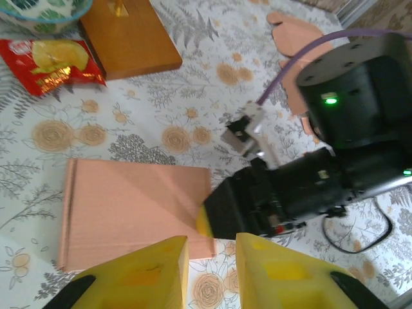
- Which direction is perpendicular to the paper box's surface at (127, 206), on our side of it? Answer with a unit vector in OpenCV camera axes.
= x=0.35, y=-0.32, z=-0.88
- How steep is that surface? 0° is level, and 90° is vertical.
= 6 degrees
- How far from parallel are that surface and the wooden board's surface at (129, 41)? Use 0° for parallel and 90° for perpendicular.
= 6 degrees
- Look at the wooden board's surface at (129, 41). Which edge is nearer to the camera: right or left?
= The left edge
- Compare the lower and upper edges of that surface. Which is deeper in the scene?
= The upper edge
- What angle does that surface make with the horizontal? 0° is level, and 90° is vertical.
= 0 degrees
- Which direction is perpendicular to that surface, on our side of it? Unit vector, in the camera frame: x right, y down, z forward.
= x=0.43, y=-0.36, z=-0.83
